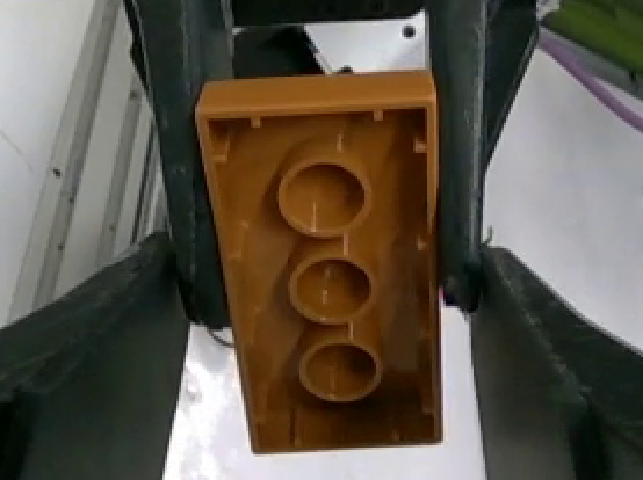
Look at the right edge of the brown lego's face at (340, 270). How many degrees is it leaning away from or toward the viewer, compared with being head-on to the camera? Toward by 1°.
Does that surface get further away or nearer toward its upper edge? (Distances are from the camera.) Nearer.
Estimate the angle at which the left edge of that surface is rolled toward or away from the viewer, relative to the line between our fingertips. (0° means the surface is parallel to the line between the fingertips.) 0°.
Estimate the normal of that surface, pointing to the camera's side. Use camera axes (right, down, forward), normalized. [-0.04, 0.51, -0.86]
